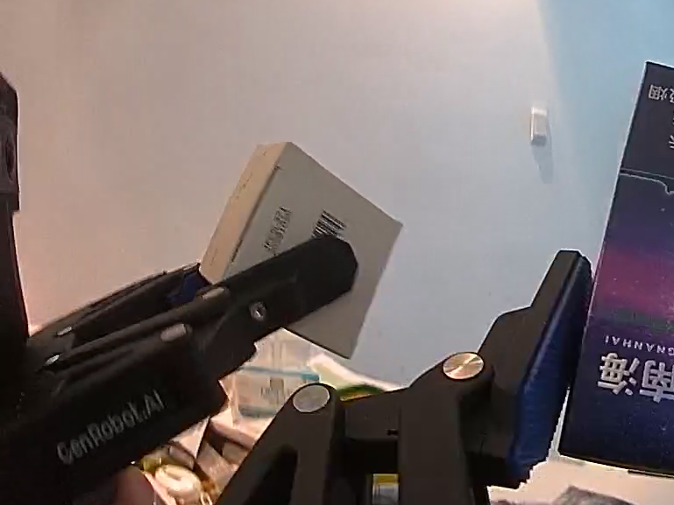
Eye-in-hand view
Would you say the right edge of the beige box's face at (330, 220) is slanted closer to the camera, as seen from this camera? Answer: No.
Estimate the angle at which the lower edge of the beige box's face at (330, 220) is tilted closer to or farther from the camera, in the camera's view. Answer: 0°.
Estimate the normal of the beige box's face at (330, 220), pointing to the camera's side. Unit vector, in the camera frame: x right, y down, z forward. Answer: [0.41, 0.04, -0.91]
